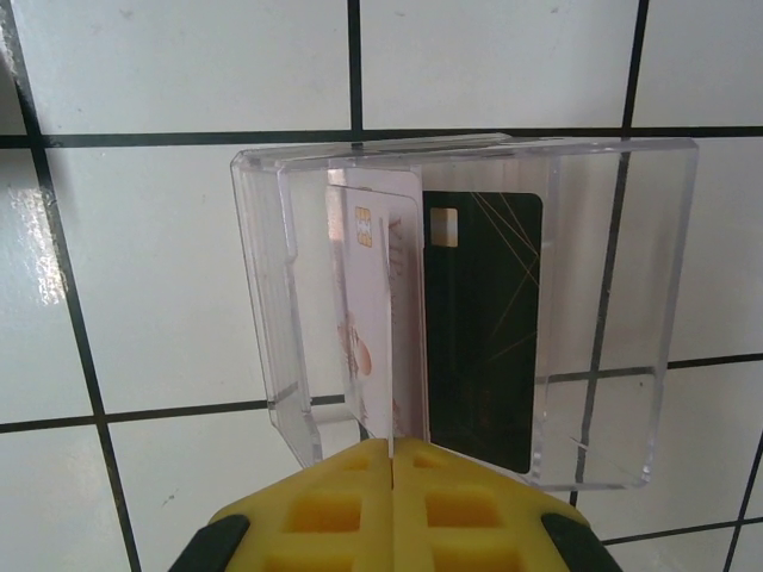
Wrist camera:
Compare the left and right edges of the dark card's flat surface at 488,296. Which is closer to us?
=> right
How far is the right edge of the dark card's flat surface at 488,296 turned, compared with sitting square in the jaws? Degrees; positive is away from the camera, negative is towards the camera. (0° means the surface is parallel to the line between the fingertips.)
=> -31
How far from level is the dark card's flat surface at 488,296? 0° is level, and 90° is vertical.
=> 40 degrees
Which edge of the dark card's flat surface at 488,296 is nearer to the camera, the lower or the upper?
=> upper
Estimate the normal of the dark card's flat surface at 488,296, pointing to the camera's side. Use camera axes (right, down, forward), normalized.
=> x=-0.52, y=0.31, z=-0.80
